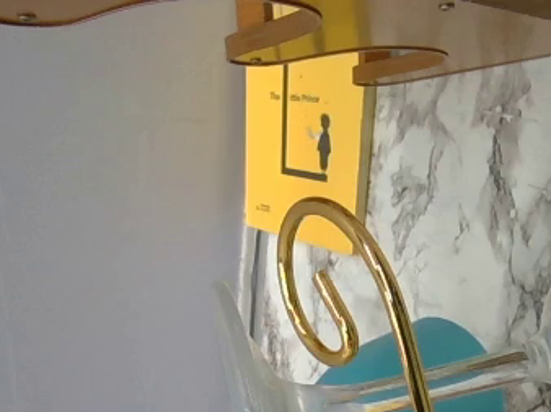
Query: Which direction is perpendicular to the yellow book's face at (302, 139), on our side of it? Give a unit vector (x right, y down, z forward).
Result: (-0.78, 0.09, -0.62)
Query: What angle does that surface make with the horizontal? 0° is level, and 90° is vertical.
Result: 1°
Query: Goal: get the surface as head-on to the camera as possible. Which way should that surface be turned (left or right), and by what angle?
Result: turn it 49° right
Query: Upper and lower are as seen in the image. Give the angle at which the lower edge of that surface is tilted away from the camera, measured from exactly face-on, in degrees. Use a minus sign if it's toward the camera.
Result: 2
